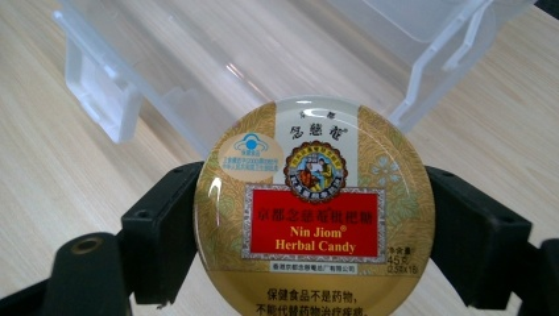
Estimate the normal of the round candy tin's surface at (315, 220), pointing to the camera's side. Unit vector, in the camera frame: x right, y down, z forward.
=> [0.00, -0.14, -0.99]
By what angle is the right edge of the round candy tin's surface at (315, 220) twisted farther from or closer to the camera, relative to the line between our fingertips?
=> 1° closer
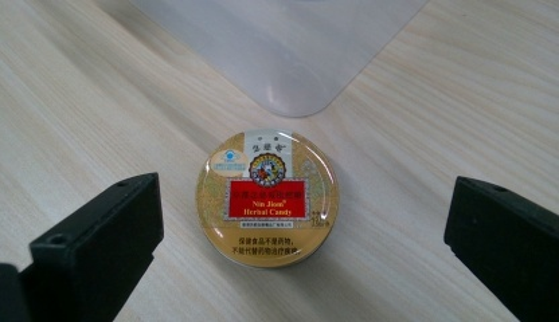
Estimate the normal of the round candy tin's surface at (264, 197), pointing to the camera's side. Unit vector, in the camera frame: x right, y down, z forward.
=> [0.02, -0.35, -0.93]
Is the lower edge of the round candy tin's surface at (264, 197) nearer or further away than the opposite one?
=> nearer
